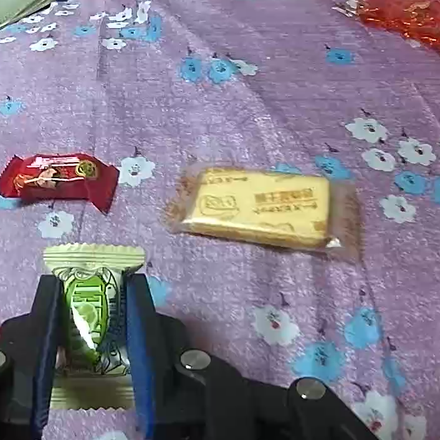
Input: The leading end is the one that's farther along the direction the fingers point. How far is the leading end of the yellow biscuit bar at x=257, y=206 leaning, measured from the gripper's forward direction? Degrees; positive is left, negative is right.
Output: 53
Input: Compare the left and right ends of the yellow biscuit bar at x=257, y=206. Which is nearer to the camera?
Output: The right end.
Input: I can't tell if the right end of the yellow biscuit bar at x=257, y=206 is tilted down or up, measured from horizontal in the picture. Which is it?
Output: Down.
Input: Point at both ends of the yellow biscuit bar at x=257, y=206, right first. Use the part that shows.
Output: x=331, y=219 and x=183, y=194
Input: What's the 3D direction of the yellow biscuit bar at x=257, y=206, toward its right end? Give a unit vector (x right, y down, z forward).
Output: [0.94, 0.18, -0.27]
